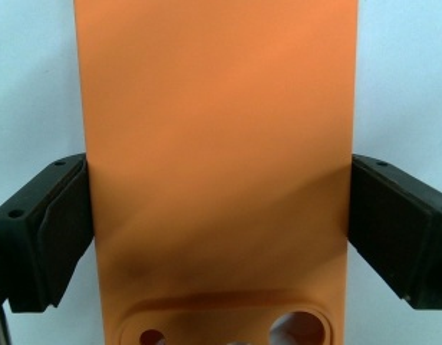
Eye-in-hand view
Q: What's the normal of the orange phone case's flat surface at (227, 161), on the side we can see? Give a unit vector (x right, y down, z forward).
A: x=0.07, y=0.17, z=-0.98
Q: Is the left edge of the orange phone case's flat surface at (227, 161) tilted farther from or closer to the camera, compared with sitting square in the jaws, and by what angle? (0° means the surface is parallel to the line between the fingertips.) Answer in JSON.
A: {"direction": "none", "degrees": 0}
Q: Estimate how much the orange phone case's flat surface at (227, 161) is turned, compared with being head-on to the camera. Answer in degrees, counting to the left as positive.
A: -5
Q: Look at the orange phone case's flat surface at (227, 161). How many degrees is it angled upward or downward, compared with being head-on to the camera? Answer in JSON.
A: {"direction": "down", "degrees": 8}
